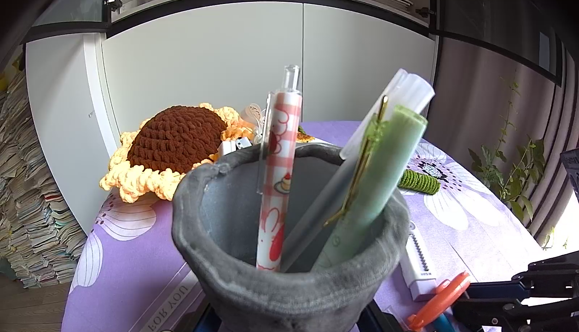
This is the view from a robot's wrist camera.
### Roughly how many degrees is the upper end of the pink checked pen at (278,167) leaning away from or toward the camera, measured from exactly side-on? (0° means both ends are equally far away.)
Toward the camera by 4 deg

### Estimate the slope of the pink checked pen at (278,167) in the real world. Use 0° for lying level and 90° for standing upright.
64 deg

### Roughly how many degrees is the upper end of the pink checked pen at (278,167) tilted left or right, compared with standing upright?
Right by 9 deg

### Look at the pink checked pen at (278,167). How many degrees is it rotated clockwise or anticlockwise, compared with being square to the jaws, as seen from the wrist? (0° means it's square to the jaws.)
Clockwise by 6 deg

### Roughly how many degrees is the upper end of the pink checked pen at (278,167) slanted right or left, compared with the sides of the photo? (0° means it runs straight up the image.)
Right by 6 deg

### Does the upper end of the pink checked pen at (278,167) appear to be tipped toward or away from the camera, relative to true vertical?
Away from the camera

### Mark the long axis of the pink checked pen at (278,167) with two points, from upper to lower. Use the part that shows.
(290,65) and (268,270)

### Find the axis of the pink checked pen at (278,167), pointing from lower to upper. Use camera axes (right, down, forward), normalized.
[0.11, -0.99, -0.05]

